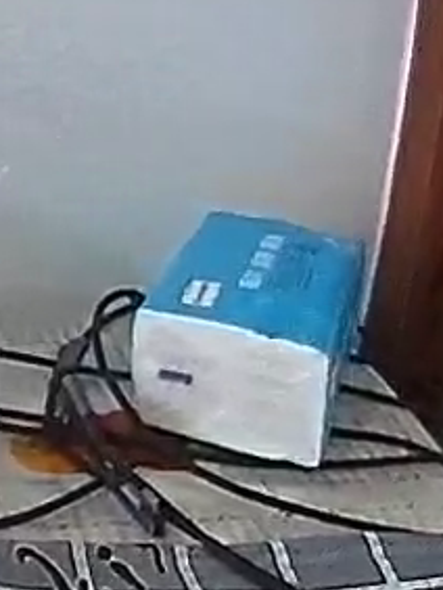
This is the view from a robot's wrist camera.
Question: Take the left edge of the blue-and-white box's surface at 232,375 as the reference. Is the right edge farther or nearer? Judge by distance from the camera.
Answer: Nearer.

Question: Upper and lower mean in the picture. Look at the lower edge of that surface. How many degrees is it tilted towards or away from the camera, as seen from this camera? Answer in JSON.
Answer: {"direction": "away", "degrees": 22}

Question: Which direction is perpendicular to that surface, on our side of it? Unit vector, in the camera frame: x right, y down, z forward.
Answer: (-0.20, 0.31, -0.93)

